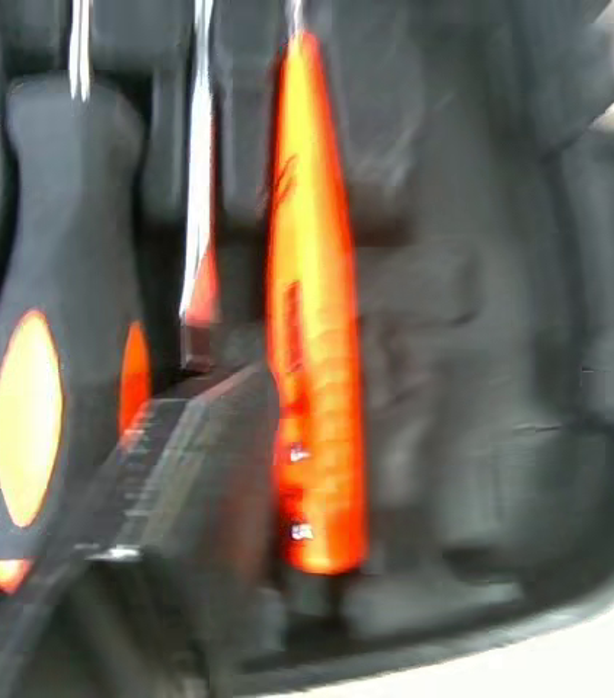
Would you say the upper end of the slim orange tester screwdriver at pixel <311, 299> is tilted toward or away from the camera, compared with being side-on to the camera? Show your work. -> Ends: upper <299, 0>; lower <325, 574>
Axis, lower to upper (right, down, forward): (-0.04, -0.99, 0.15)
Result: away
